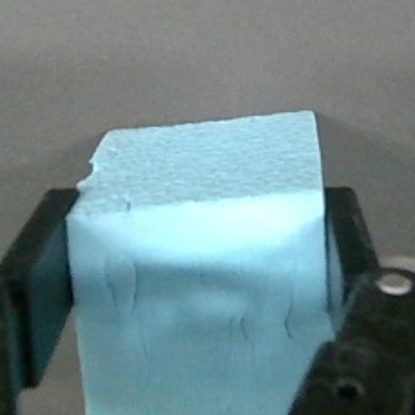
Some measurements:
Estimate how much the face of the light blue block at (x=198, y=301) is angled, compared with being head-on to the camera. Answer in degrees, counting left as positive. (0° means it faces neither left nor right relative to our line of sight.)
3
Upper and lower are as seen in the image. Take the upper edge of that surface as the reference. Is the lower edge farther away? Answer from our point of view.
Yep.
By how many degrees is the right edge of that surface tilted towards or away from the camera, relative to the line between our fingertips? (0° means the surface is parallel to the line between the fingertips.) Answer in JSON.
{"direction": "away", "degrees": 1}
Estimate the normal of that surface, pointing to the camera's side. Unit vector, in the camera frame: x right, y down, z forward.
(-0.04, 0.35, -0.94)
